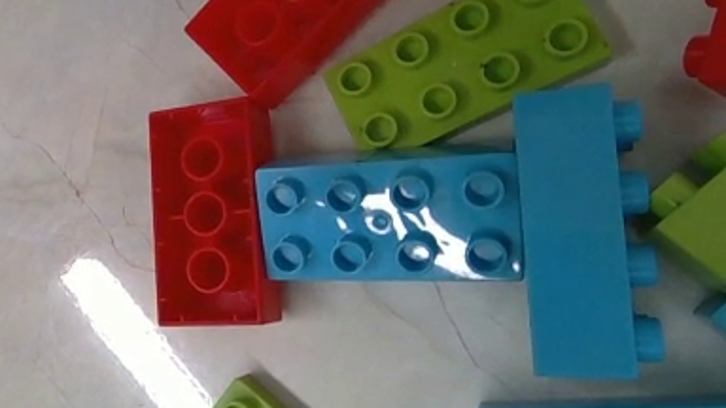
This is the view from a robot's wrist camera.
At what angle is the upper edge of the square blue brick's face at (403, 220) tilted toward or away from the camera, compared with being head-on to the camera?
10 deg toward
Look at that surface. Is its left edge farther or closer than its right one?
farther
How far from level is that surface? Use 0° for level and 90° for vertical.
14 deg
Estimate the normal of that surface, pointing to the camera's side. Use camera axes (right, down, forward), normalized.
[-0.20, 0.15, -0.97]
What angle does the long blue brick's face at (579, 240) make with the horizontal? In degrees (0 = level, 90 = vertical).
0 deg
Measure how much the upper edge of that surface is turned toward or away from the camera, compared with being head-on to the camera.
2 deg away
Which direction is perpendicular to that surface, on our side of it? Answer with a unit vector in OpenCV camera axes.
[-0.19, -0.09, -0.98]
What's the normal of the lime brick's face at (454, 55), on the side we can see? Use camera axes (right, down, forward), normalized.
[-0.19, -0.08, -0.98]
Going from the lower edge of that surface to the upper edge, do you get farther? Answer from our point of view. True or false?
true
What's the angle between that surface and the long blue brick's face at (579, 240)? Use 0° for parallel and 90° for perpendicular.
0 deg
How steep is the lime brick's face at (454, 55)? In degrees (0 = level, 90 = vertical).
0 deg
